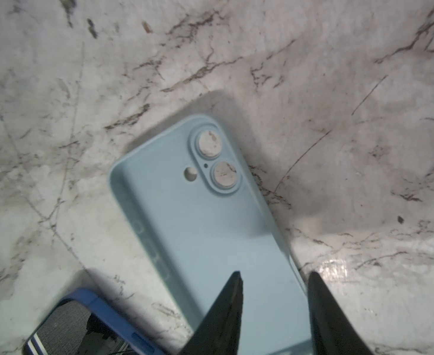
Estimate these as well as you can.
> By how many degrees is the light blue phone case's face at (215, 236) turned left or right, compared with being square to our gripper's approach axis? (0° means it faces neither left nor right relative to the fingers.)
5 degrees left
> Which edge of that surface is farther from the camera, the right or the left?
left
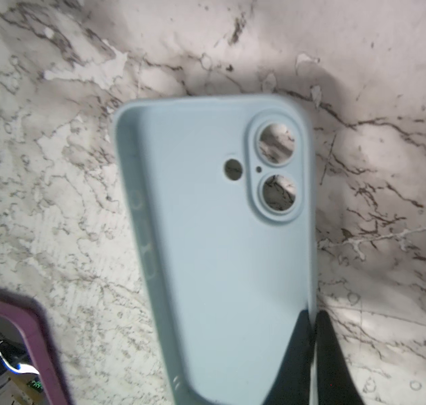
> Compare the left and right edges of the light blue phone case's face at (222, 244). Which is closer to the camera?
right
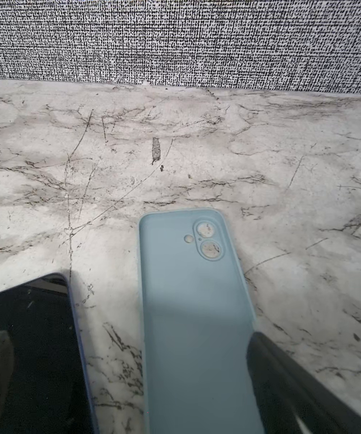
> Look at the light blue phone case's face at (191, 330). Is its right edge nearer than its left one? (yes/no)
no
